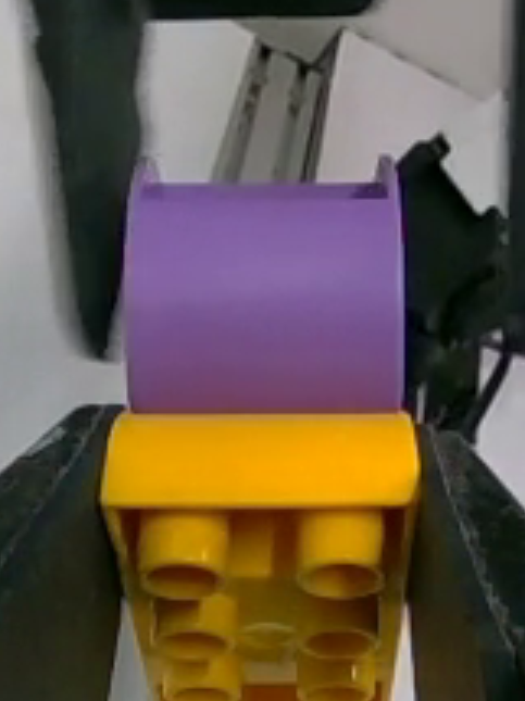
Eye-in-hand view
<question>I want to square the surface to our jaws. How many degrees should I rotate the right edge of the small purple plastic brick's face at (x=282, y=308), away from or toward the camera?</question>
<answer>Turn it 1° away from the camera.</answer>
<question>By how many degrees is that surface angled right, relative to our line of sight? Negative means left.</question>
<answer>-3</answer>
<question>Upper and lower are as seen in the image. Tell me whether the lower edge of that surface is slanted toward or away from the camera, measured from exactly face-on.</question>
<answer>Toward.</answer>
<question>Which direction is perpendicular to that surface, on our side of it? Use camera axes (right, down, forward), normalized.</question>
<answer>(-0.06, -0.23, -0.97)</answer>
